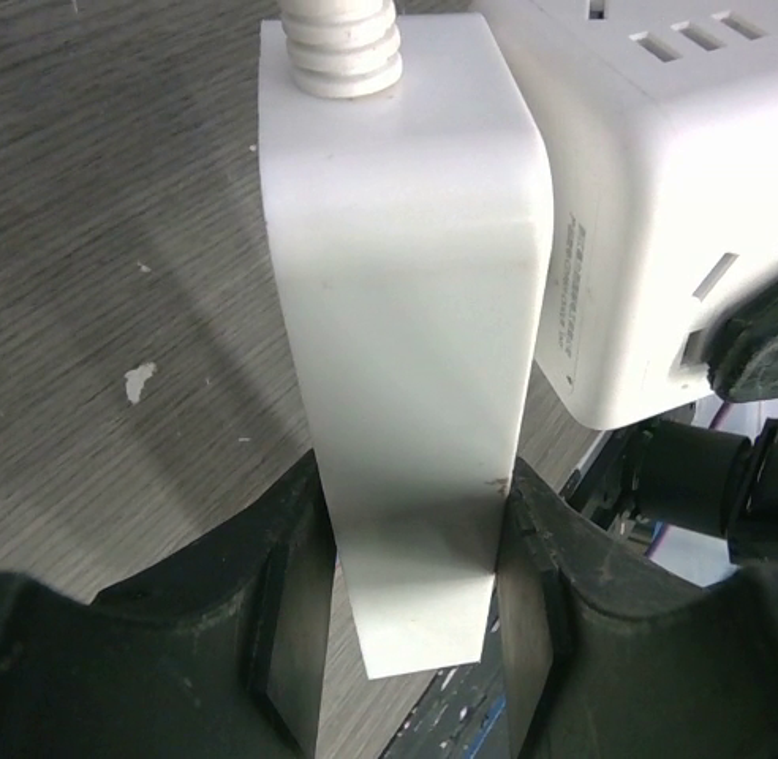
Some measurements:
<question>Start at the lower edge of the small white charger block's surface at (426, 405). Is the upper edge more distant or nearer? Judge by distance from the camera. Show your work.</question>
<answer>Normal (right, down, forward): [0.04, 0.77, -0.64]
Result: nearer</answer>
